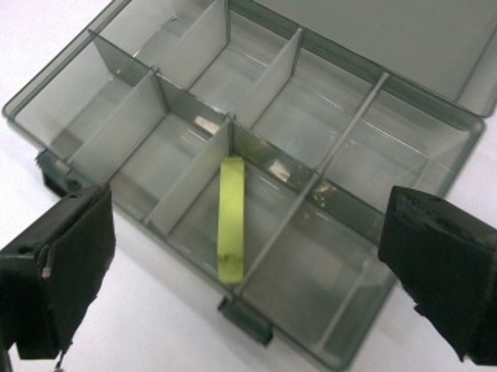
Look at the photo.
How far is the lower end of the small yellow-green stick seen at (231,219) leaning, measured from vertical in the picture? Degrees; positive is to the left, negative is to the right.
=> 1
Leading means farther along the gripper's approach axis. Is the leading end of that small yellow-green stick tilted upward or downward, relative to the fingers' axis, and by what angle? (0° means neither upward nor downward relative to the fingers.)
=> 54° upward
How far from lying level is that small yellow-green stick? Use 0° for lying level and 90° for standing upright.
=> 1°
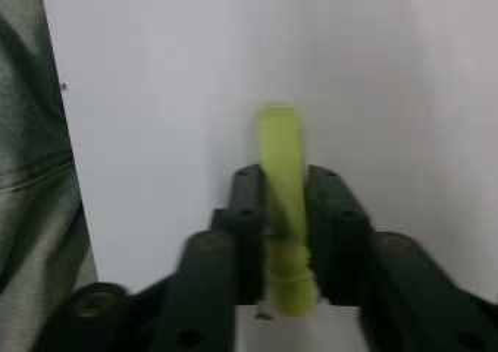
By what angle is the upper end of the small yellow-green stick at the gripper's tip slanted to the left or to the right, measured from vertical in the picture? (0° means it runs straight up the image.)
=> 5° to the left
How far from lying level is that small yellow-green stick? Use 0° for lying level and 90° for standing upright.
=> 4°
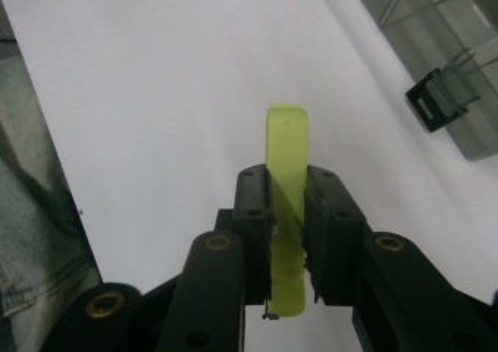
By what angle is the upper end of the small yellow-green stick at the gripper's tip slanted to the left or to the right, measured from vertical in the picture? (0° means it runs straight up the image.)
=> 0°
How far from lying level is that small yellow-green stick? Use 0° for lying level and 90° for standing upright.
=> 21°
